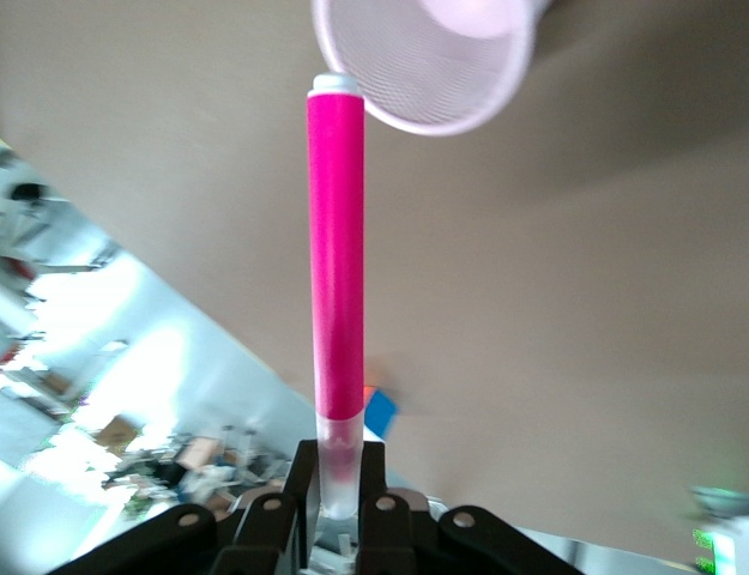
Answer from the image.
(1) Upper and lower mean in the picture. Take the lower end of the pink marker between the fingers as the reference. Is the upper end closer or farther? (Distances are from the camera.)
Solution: Closer
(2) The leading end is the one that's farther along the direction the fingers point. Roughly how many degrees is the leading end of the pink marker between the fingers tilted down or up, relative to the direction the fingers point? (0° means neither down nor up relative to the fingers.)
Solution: 70° down
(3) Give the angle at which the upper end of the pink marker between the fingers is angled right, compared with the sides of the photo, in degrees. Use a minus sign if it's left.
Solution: -1
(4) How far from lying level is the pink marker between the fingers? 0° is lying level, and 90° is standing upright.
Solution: 26°
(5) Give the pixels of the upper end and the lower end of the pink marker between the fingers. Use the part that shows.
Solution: (337, 73) and (341, 519)
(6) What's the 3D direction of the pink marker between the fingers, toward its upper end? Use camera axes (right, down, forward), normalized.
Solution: (0.02, -0.91, -0.41)
